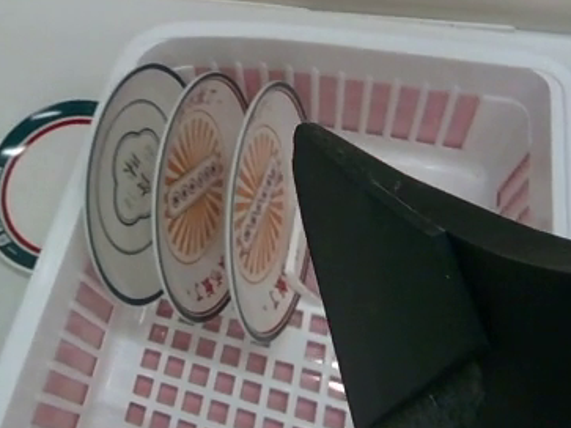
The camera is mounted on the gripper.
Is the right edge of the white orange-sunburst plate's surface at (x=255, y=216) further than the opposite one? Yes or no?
Yes

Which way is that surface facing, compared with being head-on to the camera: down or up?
Down

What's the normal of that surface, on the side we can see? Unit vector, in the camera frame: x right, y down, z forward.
(0.94, 0.09, -0.33)

